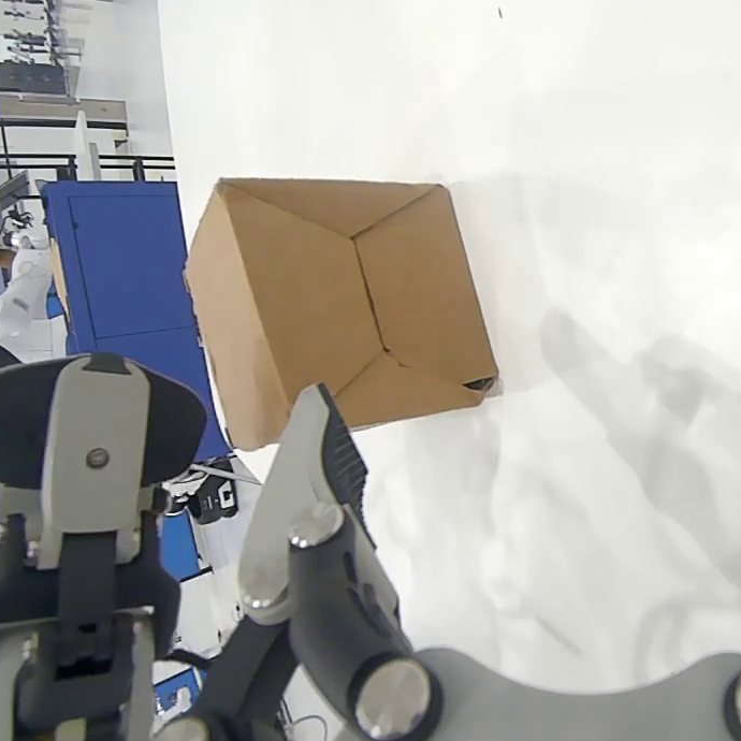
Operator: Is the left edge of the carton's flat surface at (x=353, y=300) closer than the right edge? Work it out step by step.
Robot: Normal (right, down, forward): [0.32, -0.04, -0.95]
Result: yes
